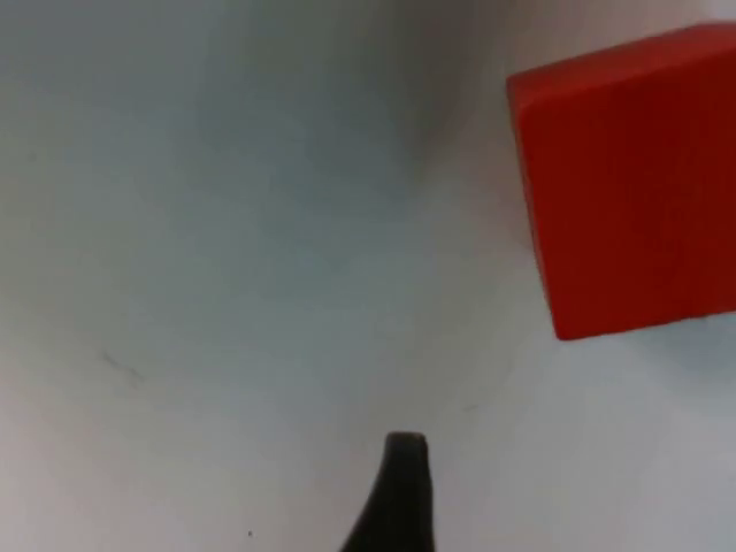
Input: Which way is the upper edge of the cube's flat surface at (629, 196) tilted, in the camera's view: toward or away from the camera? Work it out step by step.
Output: Normal (right, down, forward): (-0.15, 0.39, -0.91)
Result: Toward
